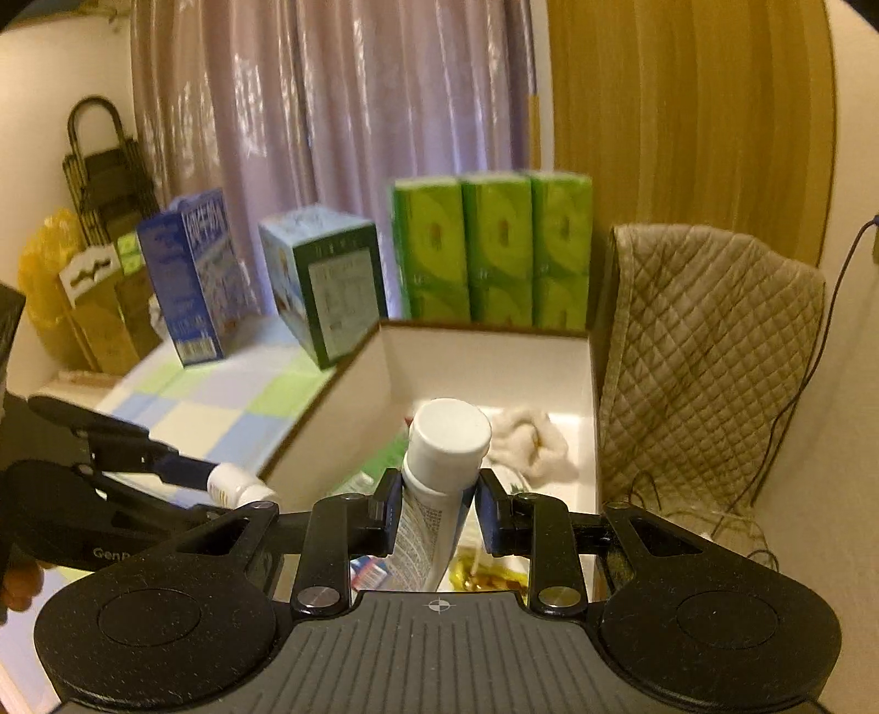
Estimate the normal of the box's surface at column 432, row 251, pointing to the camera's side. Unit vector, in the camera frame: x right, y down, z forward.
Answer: [0.09, 0.49, -0.87]
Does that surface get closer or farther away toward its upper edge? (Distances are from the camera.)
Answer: Closer
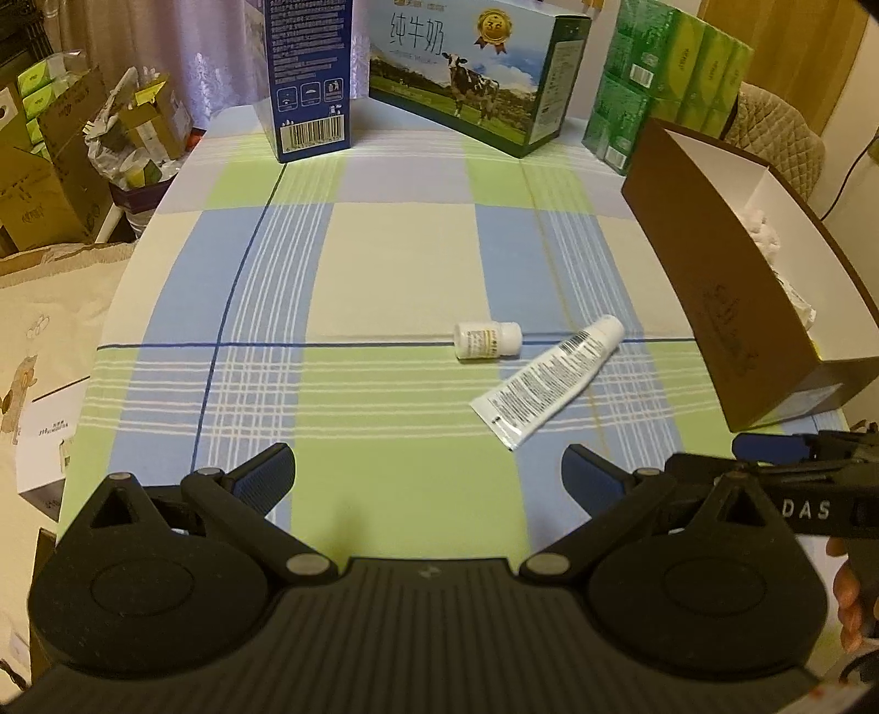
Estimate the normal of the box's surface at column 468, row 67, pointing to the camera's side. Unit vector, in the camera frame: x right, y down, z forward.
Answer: [-0.60, 0.63, -0.48]
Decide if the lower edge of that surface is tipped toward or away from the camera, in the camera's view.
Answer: Away from the camera
